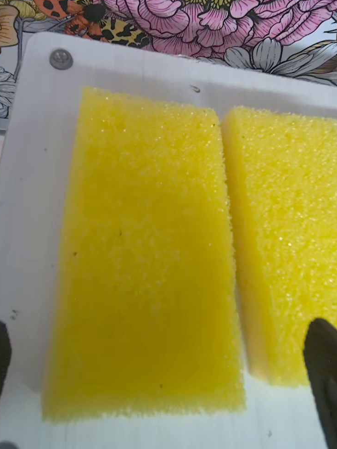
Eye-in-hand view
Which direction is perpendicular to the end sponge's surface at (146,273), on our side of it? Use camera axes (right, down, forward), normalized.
x=0.26, y=-0.28, z=-0.92
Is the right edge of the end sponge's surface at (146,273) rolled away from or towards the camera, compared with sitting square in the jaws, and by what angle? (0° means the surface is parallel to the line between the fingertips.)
away by 13°
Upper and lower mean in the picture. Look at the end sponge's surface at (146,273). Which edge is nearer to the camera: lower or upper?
lower
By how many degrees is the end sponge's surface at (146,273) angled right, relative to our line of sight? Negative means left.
12
